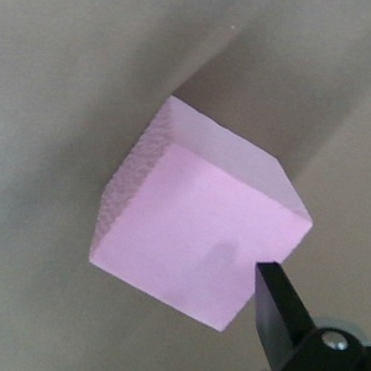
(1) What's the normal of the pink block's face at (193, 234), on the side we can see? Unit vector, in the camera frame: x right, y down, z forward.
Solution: (0.05, 0.45, -0.89)
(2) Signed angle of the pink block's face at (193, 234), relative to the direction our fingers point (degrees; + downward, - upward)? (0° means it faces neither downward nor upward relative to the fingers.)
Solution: 10
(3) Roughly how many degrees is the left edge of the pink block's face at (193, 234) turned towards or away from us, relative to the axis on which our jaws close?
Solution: Away by 2 degrees.
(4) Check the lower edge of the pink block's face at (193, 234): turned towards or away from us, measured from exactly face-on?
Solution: Away.
